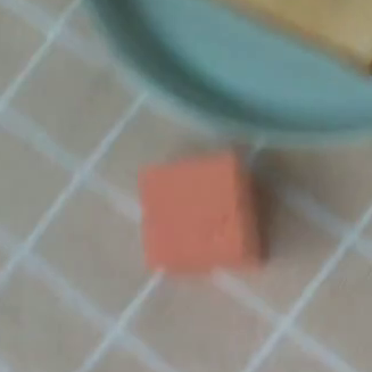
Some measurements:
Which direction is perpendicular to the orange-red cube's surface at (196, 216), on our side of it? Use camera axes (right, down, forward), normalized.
x=-0.25, y=-0.20, z=-0.95
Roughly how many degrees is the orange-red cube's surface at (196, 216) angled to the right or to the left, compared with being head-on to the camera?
left by 14°
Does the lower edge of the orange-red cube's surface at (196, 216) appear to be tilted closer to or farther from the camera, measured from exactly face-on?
closer
